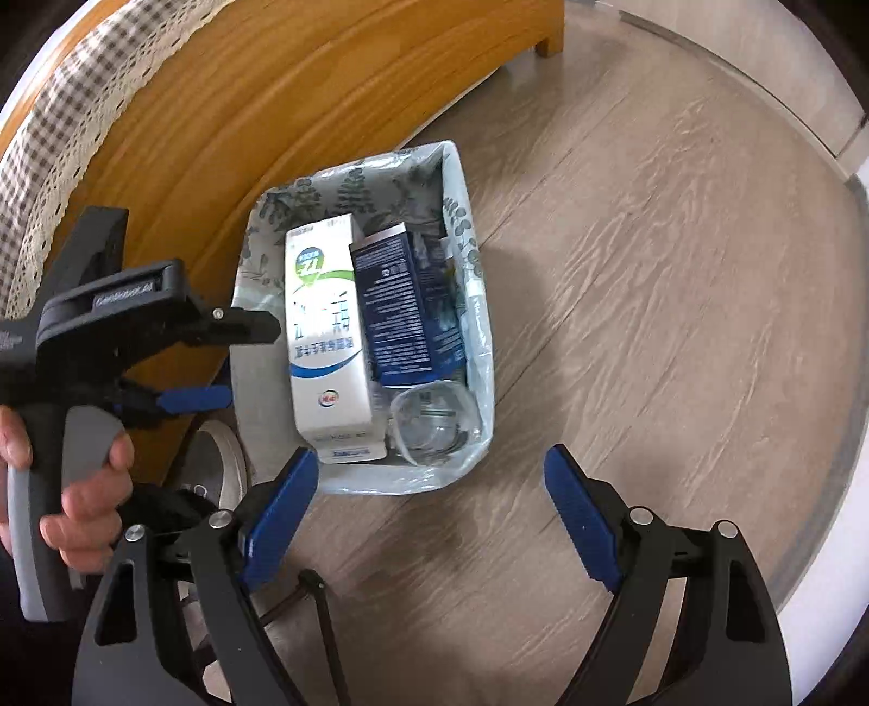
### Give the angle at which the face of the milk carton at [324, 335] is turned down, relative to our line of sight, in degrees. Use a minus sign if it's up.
-10

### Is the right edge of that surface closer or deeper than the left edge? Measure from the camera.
closer

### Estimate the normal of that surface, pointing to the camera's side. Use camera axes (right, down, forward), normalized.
(-0.13, -0.11, -0.99)

